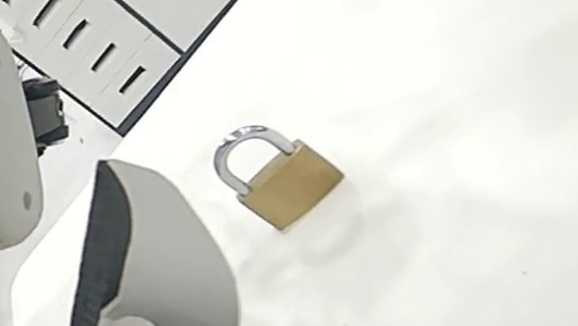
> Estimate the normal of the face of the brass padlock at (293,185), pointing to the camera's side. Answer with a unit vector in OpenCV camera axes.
[0.29, 0.44, -0.85]
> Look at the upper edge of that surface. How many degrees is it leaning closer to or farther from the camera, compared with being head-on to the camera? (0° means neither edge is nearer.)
30 degrees closer
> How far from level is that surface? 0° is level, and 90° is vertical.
87 degrees
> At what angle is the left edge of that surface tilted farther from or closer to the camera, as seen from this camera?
19 degrees closer
